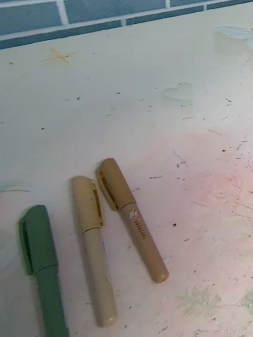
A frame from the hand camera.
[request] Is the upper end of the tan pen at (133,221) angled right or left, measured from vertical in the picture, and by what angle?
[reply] left by 27 degrees
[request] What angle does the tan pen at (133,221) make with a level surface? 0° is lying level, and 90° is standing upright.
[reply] 1 degree
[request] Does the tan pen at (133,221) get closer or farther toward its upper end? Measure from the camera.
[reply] farther
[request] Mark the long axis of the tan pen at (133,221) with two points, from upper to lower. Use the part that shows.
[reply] (102,160) and (164,281)
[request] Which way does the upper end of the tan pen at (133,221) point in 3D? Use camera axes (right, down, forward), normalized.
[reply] [-0.35, -0.73, 0.58]
